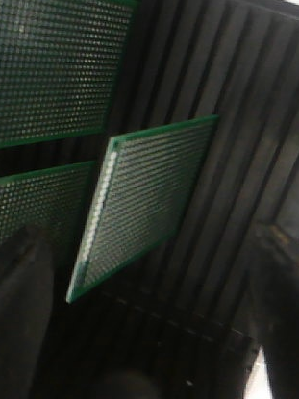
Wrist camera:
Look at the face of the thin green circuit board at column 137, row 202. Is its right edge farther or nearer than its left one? Farther
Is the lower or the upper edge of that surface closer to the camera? Upper
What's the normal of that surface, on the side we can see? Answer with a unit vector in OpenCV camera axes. x=0.81, y=0.44, z=-0.38
